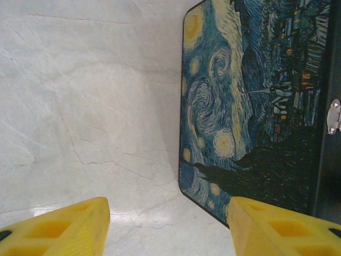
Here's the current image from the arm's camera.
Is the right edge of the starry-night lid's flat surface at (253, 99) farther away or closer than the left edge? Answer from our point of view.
Closer
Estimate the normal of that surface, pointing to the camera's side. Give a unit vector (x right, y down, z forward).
[-0.88, 0.02, -0.47]
